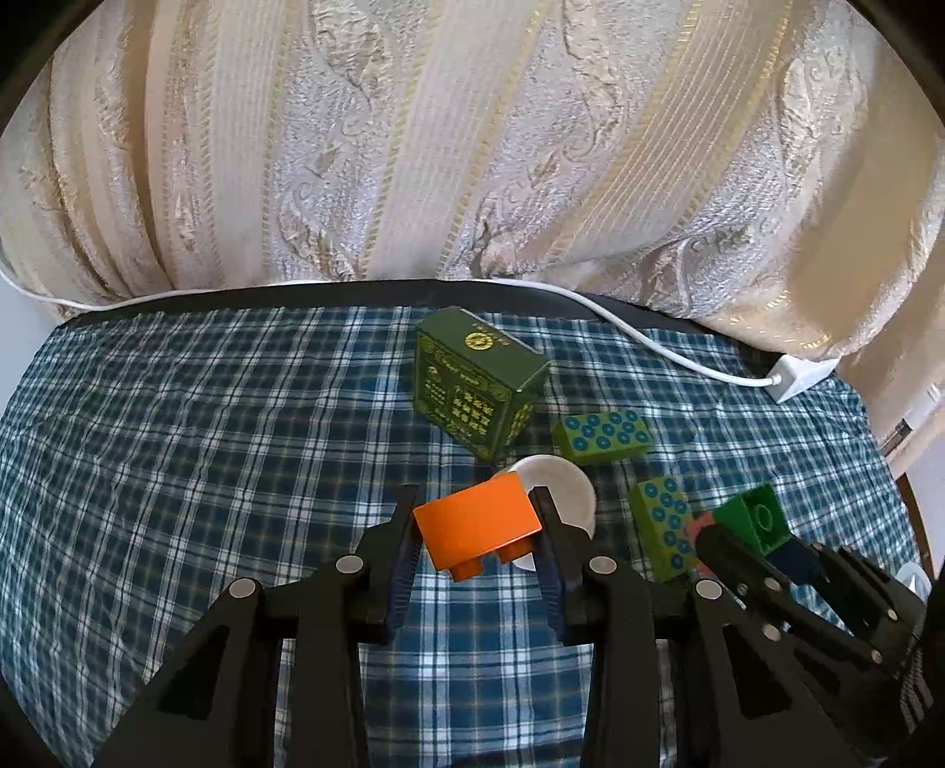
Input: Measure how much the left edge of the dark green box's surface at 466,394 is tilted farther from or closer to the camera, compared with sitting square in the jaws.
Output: Farther from the camera by 39 degrees.
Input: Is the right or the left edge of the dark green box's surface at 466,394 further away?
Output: The left edge.
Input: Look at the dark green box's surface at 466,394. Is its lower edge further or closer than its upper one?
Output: Further.
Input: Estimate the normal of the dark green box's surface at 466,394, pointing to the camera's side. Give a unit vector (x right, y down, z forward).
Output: (-0.63, 0.49, -0.61)
